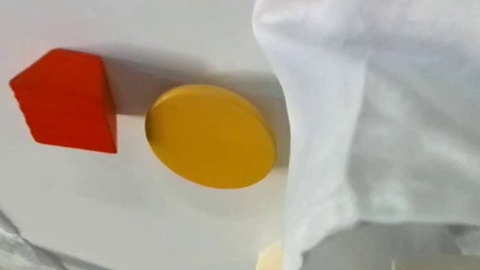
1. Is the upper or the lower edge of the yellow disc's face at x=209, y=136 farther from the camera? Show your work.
Normal (right, down, forward): x=-0.15, y=0.61, z=-0.78
Result: the lower edge
